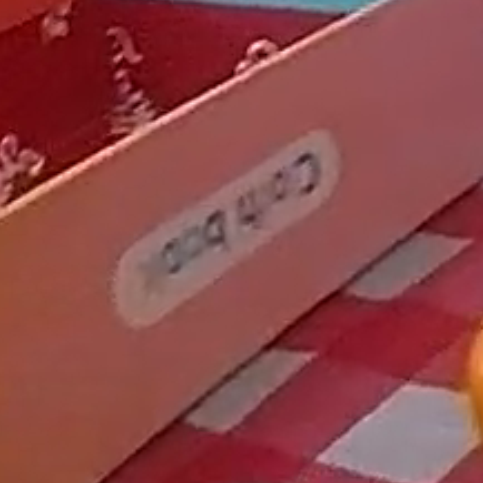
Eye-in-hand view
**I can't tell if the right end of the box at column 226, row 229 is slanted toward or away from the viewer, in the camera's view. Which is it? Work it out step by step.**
Ends: right column 343, row 151; left column 112, row 308
Axis, left to right (right, down, forward): (0.65, -0.41, 0.65)
Result: away from the viewer

